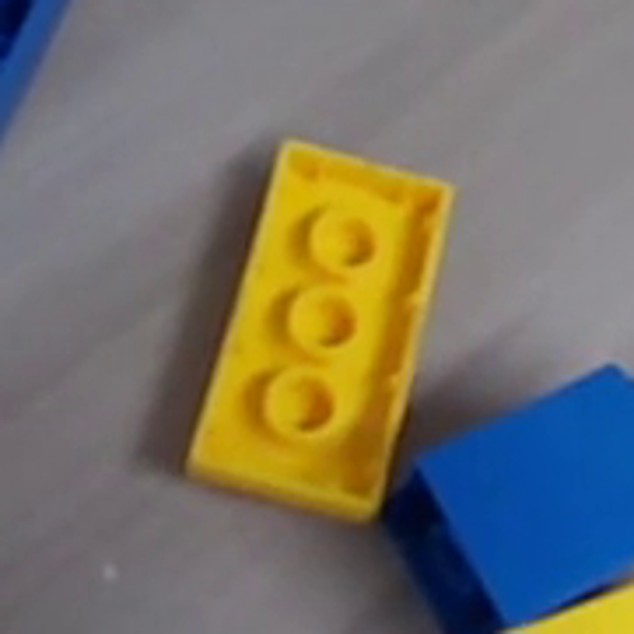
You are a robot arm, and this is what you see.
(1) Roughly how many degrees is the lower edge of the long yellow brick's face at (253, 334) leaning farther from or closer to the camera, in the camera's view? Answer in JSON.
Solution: {"direction": "closer", "degrees": 23}
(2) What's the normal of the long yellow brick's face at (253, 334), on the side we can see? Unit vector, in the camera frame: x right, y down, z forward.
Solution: (0.13, -0.39, -0.91)
